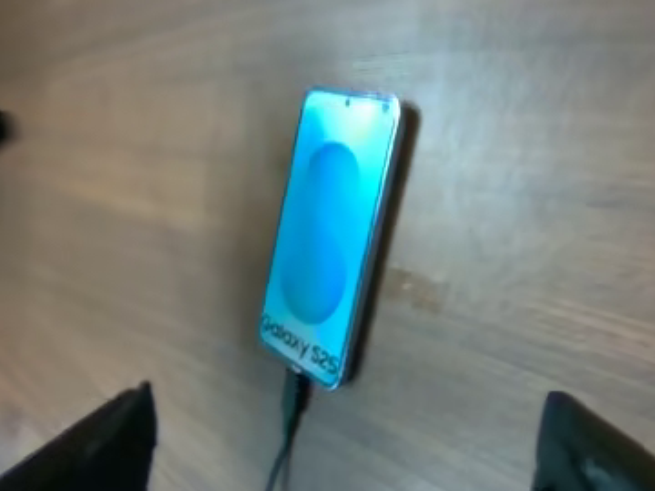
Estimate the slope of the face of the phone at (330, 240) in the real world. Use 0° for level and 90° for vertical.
1°
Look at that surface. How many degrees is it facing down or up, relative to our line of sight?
1° up
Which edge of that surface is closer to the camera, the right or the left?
the right edge
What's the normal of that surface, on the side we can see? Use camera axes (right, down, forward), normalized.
[-0.71, -0.01, -0.70]
